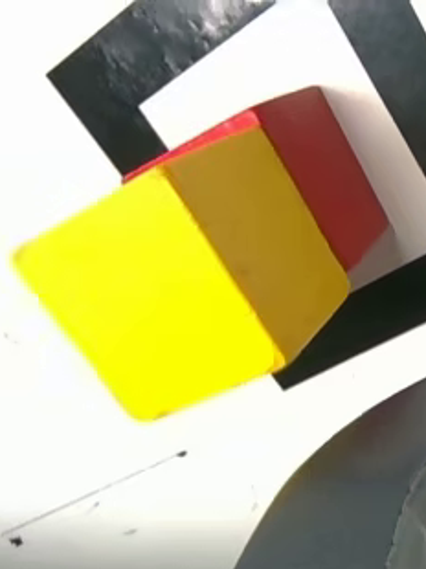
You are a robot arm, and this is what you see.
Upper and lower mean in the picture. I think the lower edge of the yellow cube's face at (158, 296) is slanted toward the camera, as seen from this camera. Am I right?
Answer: Nope
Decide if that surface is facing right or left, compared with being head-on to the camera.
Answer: Left
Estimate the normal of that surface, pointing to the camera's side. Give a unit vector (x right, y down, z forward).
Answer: [-0.45, 0.35, -0.82]
